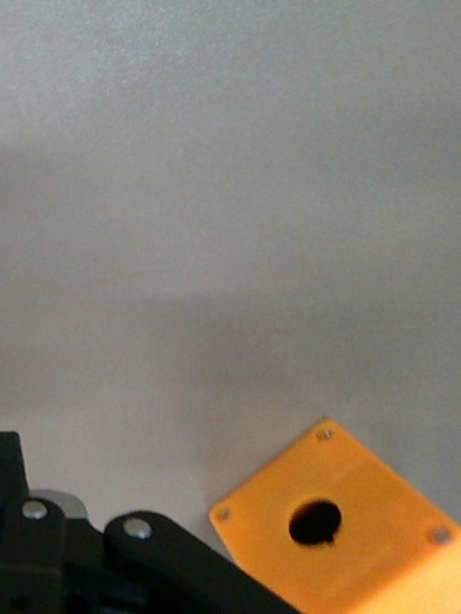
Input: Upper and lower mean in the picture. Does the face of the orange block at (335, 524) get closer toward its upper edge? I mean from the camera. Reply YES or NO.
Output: NO
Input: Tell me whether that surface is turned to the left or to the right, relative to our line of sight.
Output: Left
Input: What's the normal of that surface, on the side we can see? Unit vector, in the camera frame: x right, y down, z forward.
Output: [-0.56, -0.65, -0.51]
